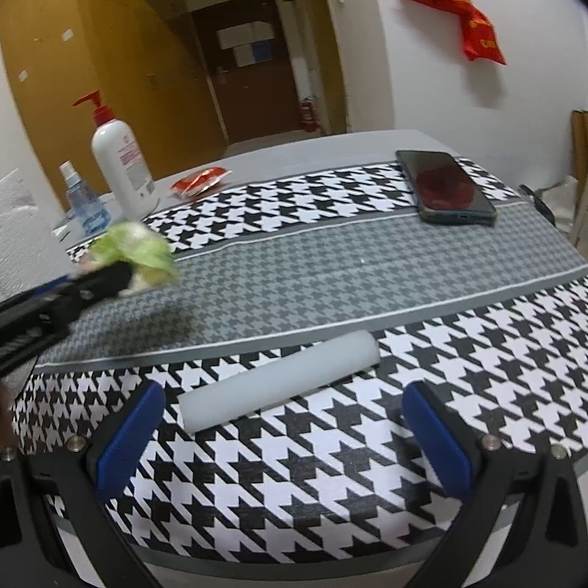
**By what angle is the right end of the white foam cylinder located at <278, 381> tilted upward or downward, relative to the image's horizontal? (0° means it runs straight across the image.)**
upward by 21°

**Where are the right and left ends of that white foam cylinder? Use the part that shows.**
<375, 339> and <179, 416>

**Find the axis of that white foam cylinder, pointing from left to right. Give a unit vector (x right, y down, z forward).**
(0.92, -0.37, 0.11)

